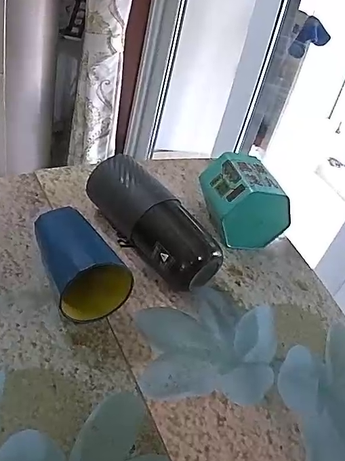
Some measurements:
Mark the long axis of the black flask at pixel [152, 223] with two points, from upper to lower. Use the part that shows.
[95, 167] and [207, 282]
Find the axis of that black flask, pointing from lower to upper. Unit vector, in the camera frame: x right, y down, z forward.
(-0.64, -0.67, 0.38)
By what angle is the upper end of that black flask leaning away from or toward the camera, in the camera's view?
away by 26°
